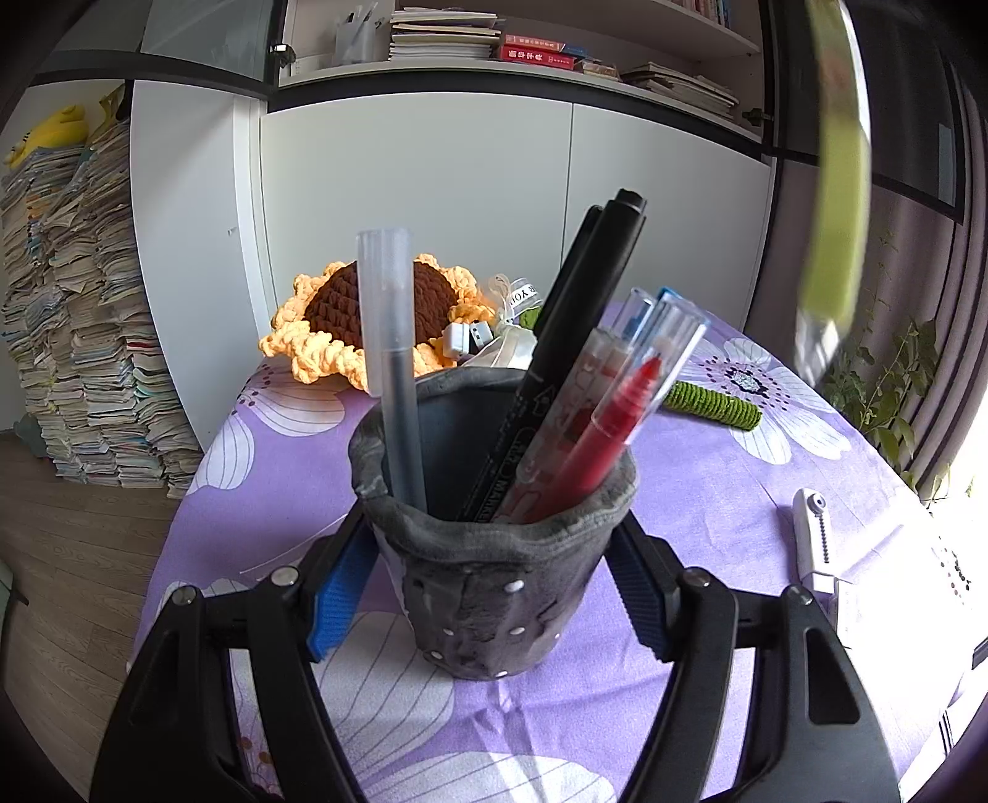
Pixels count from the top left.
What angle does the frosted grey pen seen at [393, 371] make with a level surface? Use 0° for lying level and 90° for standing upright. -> 77°
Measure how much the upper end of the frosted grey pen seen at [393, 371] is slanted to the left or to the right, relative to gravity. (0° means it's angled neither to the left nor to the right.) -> Left by 1°
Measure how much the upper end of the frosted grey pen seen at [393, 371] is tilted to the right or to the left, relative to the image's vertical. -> Left by 7°
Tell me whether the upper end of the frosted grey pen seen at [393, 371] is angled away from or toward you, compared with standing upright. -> Away
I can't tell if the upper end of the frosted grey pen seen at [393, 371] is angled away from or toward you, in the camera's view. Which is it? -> Toward
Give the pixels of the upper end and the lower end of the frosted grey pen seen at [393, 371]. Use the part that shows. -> [382, 229] and [414, 512]
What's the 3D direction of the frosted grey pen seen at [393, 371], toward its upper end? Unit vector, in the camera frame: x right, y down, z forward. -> [-0.03, -0.93, -0.37]
